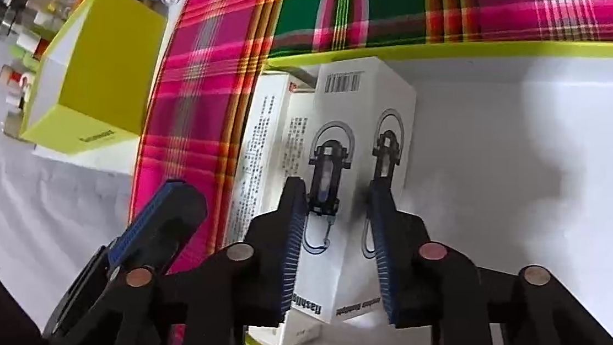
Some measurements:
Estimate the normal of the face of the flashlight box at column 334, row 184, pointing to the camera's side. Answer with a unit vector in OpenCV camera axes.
(-0.57, -0.15, -0.80)

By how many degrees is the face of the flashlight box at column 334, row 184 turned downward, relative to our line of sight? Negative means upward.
-8

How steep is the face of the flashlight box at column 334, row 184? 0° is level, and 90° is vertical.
1°

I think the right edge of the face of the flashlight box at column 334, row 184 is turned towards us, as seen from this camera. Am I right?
yep

